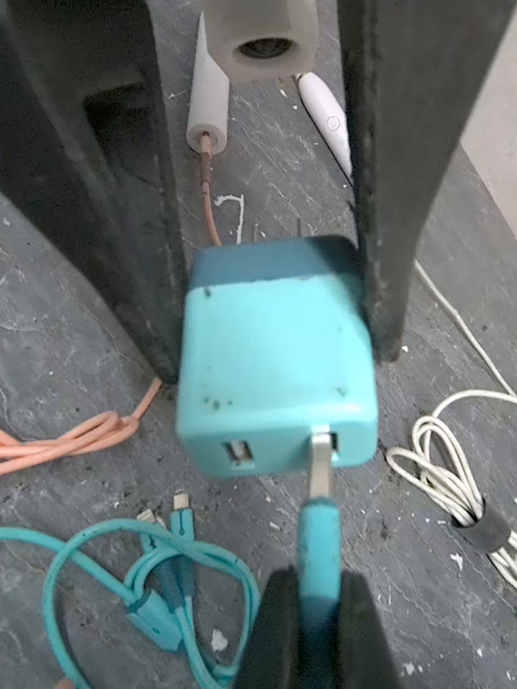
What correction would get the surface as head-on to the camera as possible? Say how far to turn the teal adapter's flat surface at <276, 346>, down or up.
turn it 29° down

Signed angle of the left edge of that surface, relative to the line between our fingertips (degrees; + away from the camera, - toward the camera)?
1

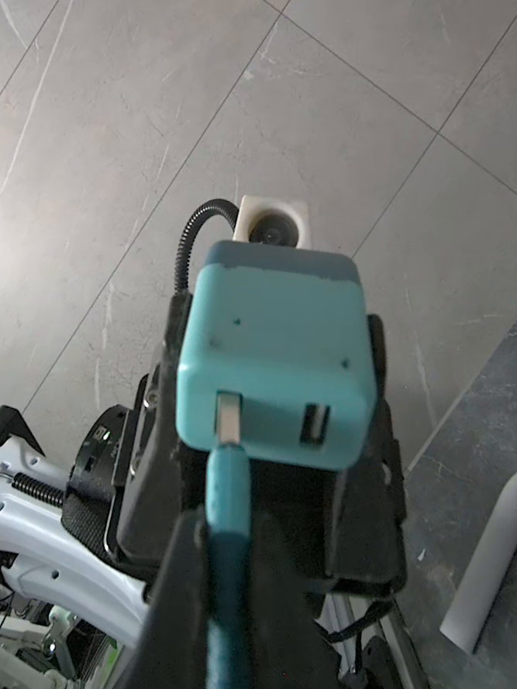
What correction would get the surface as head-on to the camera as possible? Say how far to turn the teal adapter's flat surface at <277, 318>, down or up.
turn it 44° down

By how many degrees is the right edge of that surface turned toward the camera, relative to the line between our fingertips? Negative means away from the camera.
-3

